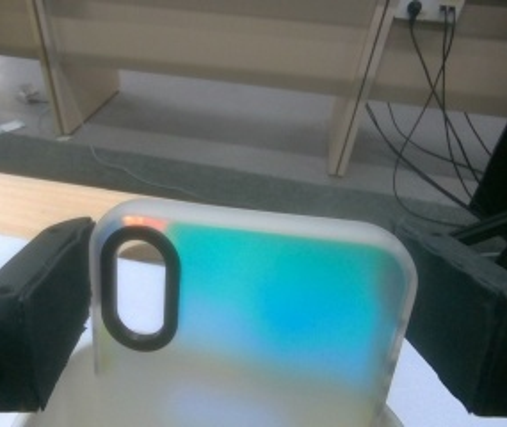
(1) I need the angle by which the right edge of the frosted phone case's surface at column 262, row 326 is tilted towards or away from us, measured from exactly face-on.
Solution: 3° away from us
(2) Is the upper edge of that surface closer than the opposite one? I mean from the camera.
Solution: Yes
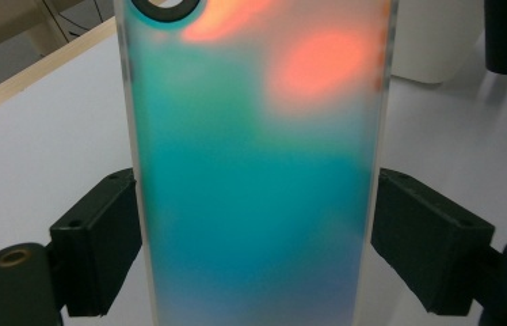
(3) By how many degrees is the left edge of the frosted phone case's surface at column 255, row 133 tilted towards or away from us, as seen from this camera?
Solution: 3° towards us
